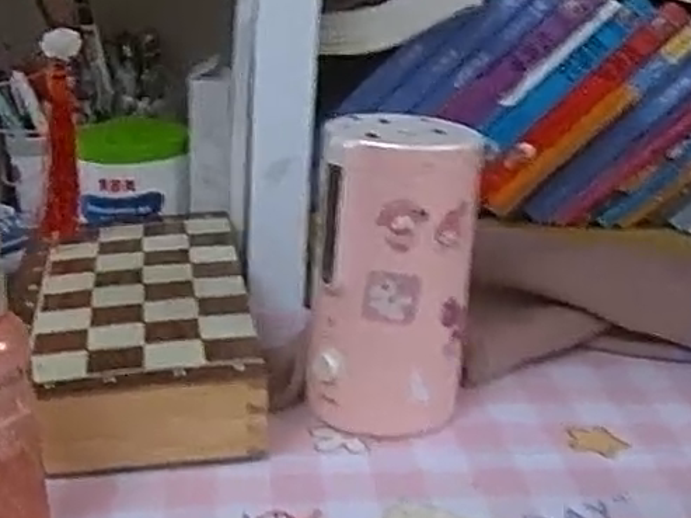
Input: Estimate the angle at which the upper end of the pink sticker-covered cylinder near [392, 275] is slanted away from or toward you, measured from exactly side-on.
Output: 19 deg toward
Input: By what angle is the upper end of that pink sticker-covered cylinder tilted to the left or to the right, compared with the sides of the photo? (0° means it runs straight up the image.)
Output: 5 deg right
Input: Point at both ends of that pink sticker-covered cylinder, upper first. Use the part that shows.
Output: [406, 115] and [380, 436]
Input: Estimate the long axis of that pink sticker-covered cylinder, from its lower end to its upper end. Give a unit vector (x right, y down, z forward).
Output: [0.05, -0.95, -0.31]
